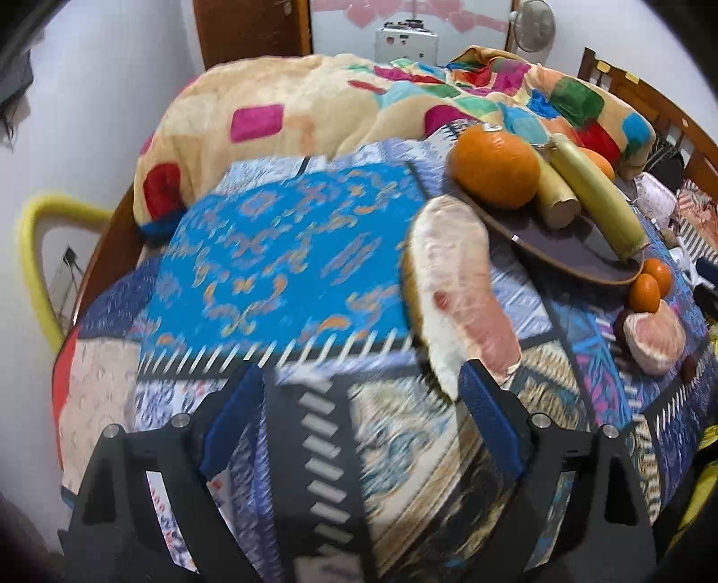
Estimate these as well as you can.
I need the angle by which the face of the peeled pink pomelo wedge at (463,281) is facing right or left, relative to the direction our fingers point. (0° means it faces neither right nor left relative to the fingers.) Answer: 5 degrees right
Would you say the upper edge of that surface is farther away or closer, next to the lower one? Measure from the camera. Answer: farther away
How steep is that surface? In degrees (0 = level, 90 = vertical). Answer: 12 degrees
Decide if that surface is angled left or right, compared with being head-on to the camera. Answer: right
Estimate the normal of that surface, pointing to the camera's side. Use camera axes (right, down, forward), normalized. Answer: [0.08, -0.42, -0.90]
